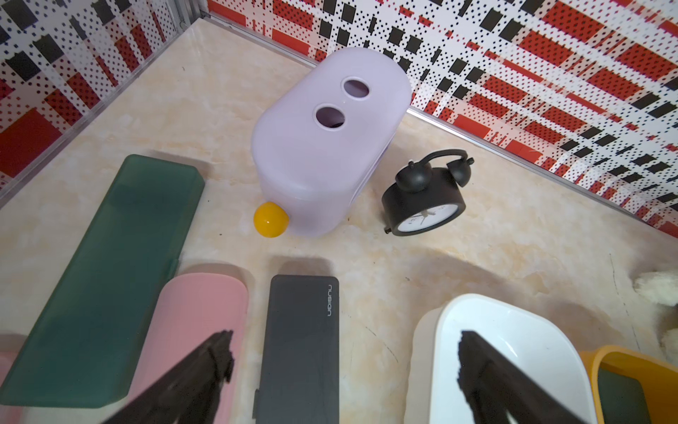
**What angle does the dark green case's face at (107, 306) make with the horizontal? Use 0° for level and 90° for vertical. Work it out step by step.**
Normal (right, down, forward): [0.30, -0.38, -0.87]
Up: [0.23, -0.39, -0.89]
Result: 4 degrees.

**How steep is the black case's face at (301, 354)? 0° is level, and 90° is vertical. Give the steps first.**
Normal (right, down, forward): [0.20, -0.37, -0.91]
Up: [0.23, -0.39, -0.89]
Result: 2 degrees.

